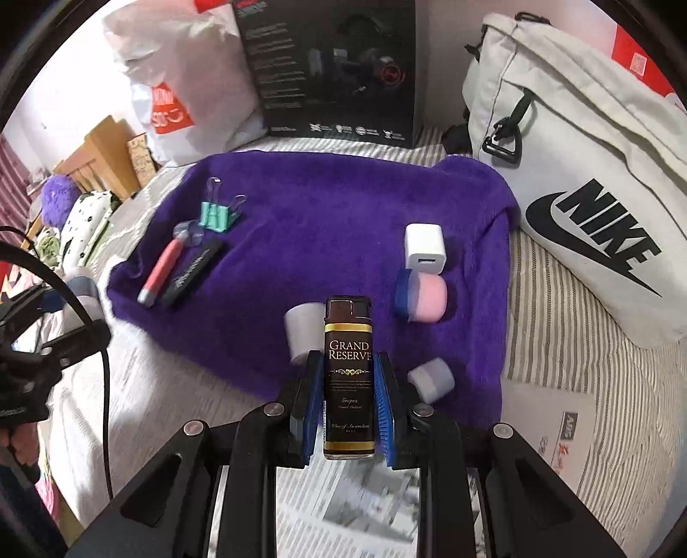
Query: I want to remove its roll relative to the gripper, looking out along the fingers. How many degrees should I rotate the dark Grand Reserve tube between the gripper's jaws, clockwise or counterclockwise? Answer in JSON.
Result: {"turn": "none", "degrees": 0}
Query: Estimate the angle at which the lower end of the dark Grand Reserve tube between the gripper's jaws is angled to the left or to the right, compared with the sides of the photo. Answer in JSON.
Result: {"direction": "none", "degrees": 0}
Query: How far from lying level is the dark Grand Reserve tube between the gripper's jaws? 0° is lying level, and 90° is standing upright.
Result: 1°.
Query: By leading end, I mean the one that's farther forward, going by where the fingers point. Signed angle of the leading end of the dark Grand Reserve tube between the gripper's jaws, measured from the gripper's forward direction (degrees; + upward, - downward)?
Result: 48
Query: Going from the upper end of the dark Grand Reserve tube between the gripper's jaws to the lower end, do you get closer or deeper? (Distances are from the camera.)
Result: Closer.
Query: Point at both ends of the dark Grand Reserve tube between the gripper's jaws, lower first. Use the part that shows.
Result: 349,459 and 349,296
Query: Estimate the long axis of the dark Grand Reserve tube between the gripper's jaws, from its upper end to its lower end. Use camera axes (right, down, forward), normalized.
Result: [-0.01, 0.86, -0.50]
